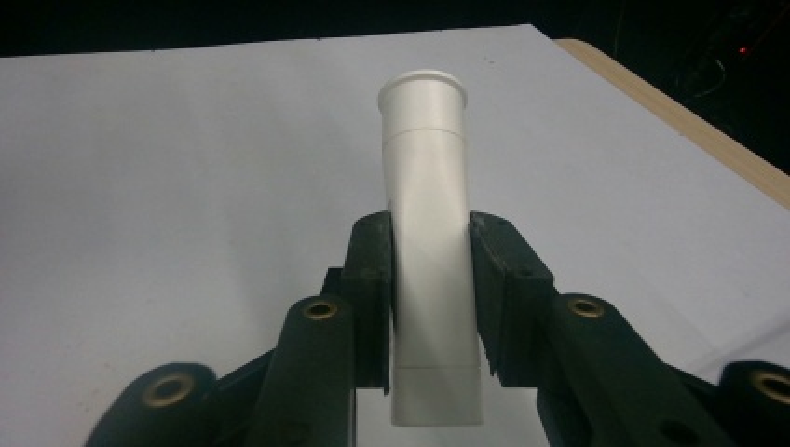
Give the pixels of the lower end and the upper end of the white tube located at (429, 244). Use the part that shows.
(444, 426) and (413, 70)
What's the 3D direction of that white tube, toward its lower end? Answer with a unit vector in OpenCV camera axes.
x=0.05, y=0.94, z=-0.33
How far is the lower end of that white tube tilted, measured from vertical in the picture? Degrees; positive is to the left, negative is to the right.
-5
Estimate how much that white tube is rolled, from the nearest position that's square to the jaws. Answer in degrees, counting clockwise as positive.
-4
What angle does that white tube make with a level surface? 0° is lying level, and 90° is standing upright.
21 deg
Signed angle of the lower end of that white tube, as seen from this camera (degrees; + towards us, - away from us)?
19
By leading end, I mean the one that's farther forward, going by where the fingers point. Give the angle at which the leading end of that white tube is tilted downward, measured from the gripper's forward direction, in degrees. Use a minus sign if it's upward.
-53
